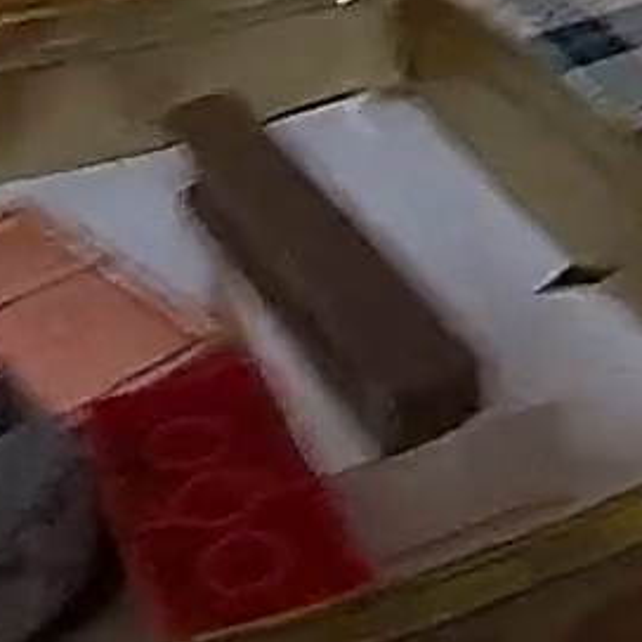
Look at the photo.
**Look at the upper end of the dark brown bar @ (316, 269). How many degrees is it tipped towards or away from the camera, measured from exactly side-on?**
Away by 45 degrees

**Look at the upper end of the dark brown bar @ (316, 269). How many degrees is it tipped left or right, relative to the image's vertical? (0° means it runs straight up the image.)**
Left by 37 degrees

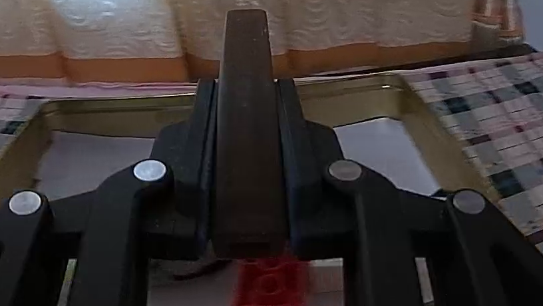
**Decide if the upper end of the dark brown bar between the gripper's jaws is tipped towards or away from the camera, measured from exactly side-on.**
Away

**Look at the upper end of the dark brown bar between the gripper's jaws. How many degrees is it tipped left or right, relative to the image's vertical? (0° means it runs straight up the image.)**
Left by 1 degree

